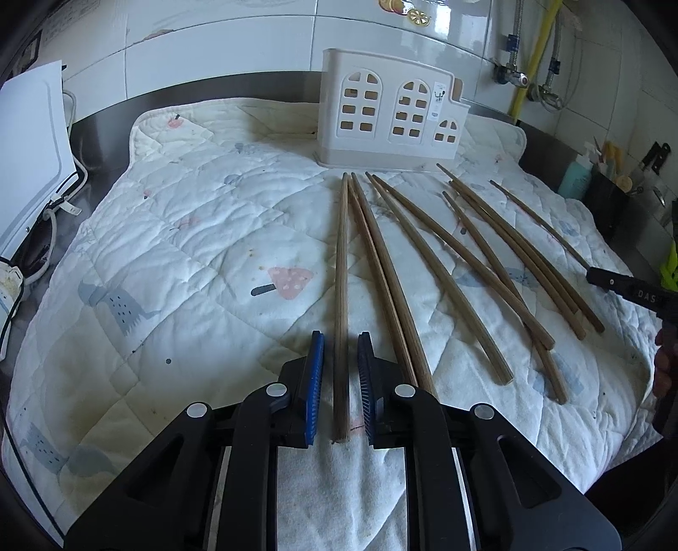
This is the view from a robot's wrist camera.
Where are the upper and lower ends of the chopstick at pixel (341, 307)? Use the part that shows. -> (343, 172) and (339, 441)
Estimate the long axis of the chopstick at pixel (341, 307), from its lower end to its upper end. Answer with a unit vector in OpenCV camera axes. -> x=0.02, y=-0.71, z=0.70
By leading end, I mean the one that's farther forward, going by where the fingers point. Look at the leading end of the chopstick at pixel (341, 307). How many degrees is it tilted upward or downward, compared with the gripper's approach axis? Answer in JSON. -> {"direction": "up", "degrees": 30}
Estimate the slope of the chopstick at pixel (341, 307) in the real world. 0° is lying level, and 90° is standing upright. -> 0°.
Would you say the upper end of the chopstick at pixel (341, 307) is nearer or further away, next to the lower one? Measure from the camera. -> Further away.
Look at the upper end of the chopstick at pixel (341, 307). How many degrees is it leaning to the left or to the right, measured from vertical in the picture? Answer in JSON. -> {"direction": "right", "degrees": 1}
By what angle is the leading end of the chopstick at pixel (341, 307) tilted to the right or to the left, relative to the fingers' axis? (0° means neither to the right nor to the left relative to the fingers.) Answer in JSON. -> {"direction": "right", "degrees": 1}
